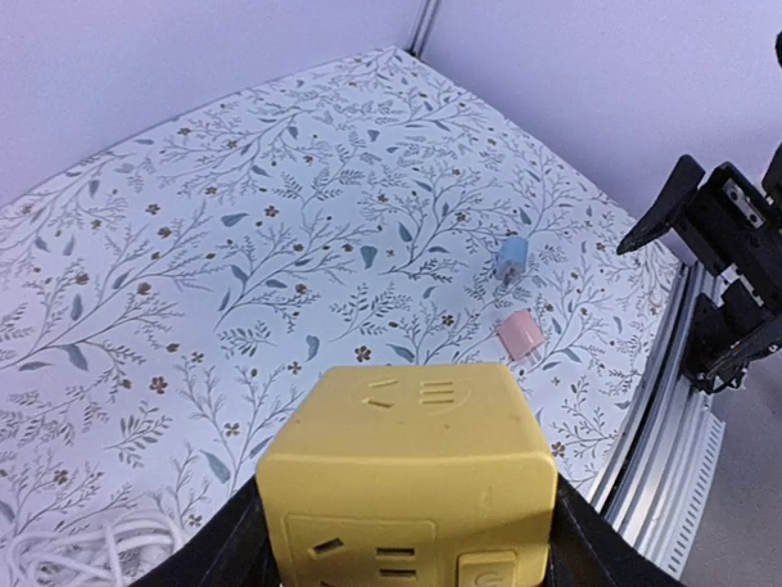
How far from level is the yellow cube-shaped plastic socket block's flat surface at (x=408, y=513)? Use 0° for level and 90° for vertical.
44 degrees

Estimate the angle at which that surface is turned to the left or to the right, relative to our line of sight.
3 degrees left

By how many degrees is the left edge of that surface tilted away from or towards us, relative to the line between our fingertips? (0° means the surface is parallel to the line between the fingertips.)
2 degrees away

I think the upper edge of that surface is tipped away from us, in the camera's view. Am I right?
nope

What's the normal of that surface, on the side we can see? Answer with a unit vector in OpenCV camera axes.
(-0.08, 0.11, -0.99)

